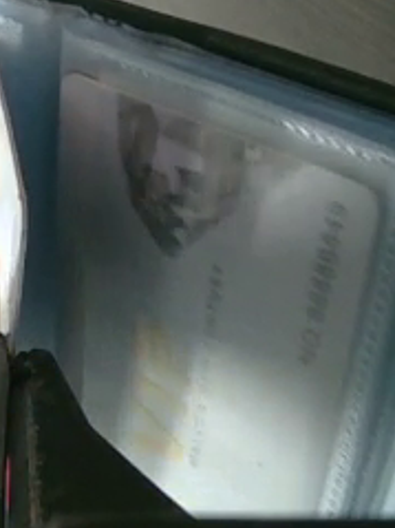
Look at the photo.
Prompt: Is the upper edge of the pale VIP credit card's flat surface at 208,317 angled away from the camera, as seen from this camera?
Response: no

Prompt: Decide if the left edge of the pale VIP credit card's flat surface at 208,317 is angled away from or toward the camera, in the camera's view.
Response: away from the camera

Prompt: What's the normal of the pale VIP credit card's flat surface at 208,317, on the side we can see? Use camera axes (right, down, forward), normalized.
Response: [-0.68, 0.35, -0.64]

